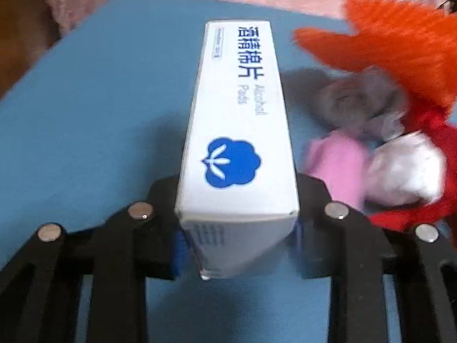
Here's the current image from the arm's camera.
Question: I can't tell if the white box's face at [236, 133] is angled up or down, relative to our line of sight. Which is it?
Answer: up

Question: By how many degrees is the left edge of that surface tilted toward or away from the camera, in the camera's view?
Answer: away by 1 deg

